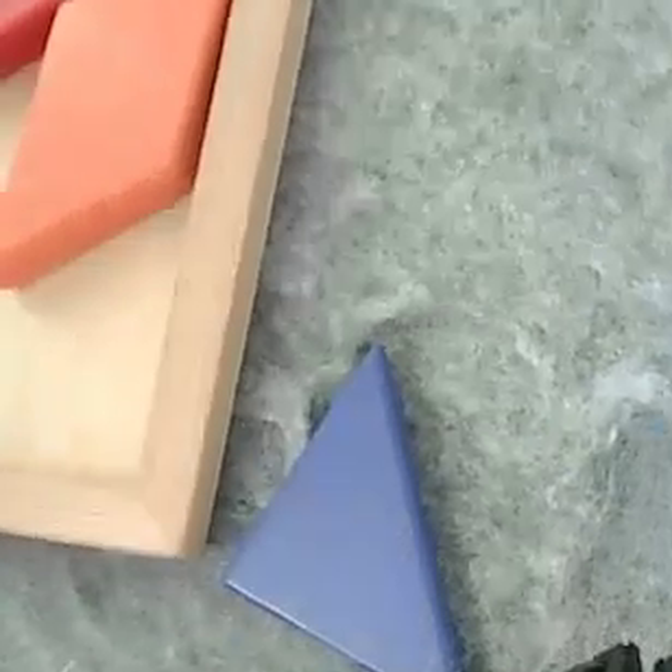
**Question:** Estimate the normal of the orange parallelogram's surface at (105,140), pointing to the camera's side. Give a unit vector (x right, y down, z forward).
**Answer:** [-0.22, -0.21, -0.95]

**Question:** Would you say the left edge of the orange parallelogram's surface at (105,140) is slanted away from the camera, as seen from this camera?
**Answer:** yes

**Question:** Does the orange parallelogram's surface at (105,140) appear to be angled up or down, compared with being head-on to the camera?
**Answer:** up

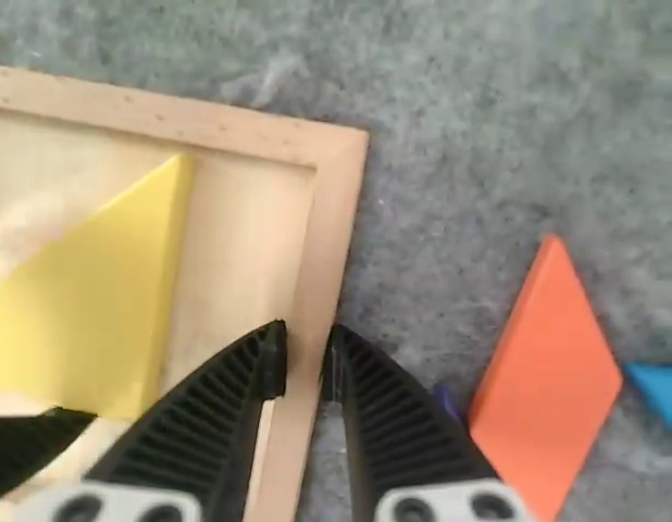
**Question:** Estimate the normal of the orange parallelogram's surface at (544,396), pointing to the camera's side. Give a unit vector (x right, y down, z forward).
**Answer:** [-0.15, 0.14, -0.98]

